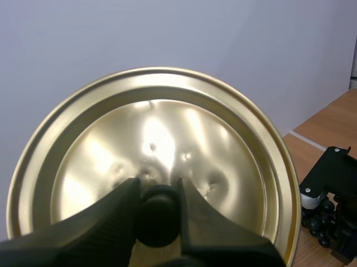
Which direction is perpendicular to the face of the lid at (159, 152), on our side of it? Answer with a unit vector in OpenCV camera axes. x=0.02, y=-0.08, z=-1.00
